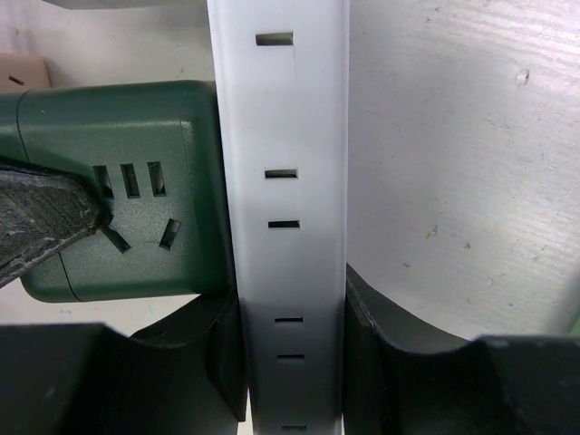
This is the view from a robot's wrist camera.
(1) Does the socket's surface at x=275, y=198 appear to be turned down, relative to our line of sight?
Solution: Yes.
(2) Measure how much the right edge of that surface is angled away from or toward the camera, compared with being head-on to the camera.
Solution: 3° toward.
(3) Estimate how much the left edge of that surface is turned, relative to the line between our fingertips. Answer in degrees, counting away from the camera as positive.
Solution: 0
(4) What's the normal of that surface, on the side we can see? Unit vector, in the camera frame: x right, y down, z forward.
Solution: (-0.02, 0.29, -0.96)
